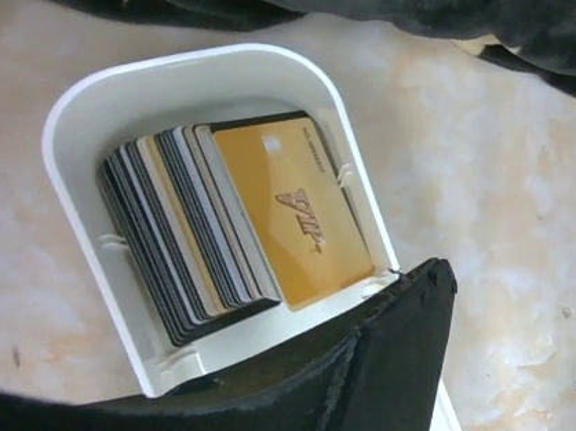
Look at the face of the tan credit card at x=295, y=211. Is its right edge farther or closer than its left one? Farther.
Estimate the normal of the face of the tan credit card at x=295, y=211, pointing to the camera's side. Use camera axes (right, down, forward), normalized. [0.49, -0.25, -0.83]
